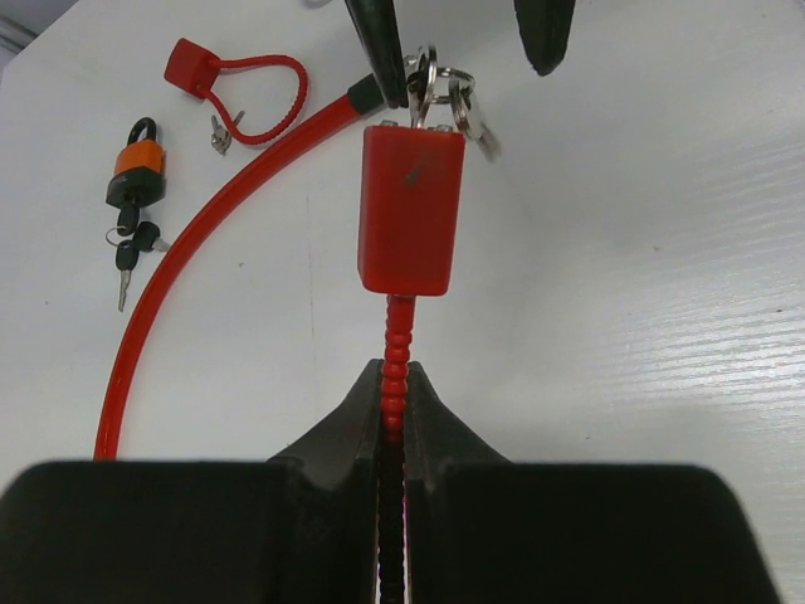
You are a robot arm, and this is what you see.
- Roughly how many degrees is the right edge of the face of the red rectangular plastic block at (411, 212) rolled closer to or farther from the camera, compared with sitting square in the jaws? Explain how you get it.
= Normal (right, down, forward): (0.09, 0.30, -0.95)
Line between the fingertips: (1.00, 0.00, 0.00)
Result: farther from the camera by 5 degrees
